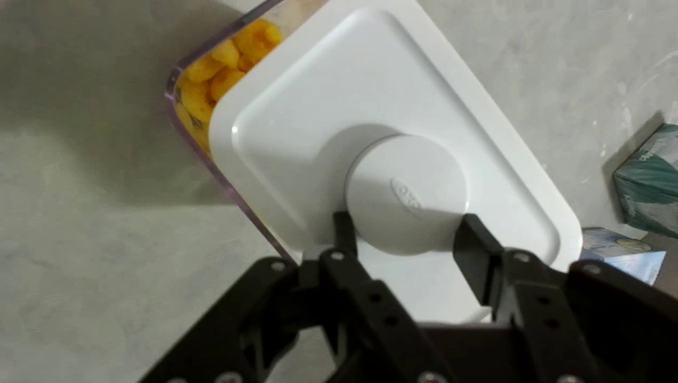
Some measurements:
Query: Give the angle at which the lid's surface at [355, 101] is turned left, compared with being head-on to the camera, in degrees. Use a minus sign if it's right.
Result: -6
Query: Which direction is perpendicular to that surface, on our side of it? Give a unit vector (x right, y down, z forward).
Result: x=0.07, y=0.21, z=-0.98
